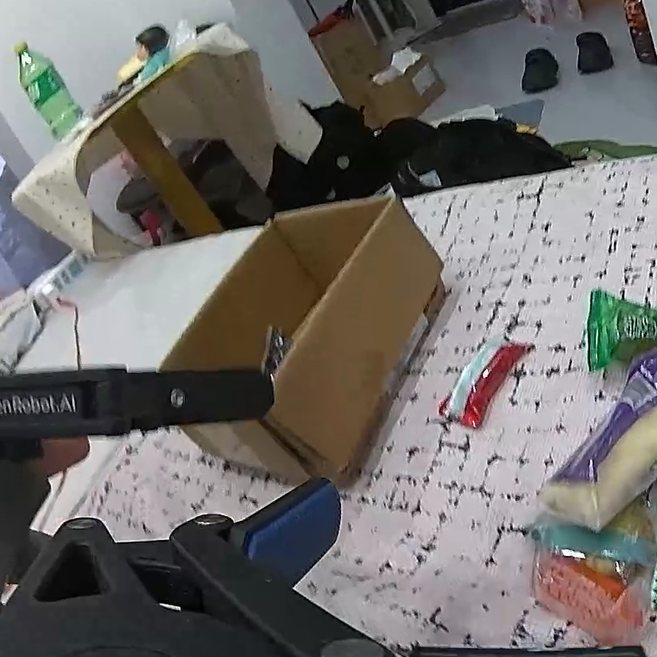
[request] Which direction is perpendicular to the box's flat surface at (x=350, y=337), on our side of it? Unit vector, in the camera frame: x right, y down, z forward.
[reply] [0.63, -0.13, -0.77]
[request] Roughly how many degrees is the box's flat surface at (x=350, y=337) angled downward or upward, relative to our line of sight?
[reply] upward by 9 degrees
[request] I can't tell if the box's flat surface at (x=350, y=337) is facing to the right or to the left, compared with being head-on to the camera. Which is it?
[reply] to the right
